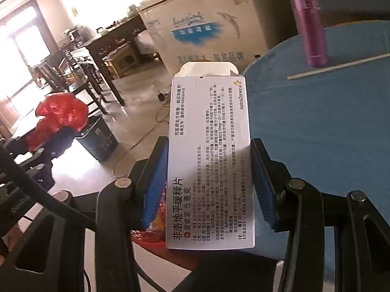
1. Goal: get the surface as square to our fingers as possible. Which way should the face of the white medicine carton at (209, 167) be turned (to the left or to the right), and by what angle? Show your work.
Normal (right, down, forward): x=-0.06, y=-0.18, z=-0.98
Fingers: x=0.04, y=-0.52, z=0.86
Result: turn it 1° to the right
